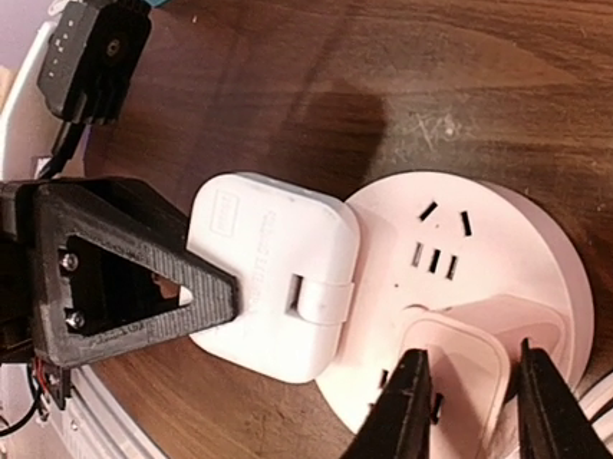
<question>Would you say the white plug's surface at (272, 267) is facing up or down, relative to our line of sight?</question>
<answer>Down</answer>
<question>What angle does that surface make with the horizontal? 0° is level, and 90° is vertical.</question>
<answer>27°</answer>
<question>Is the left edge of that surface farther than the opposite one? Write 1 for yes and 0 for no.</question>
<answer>1</answer>
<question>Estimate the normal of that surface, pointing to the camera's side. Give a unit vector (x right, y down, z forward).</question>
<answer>(-0.32, 0.14, -0.94)</answer>
